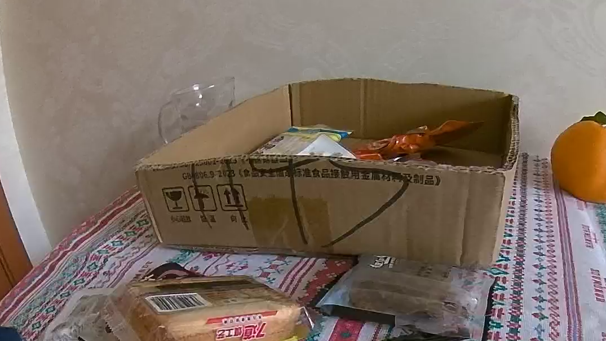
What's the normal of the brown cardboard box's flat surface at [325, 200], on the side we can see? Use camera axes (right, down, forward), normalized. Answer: (-0.39, 0.39, -0.83)
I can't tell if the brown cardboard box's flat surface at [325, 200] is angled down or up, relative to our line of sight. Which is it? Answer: Down
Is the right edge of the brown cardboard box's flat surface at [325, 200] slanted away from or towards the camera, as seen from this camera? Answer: Towards the camera
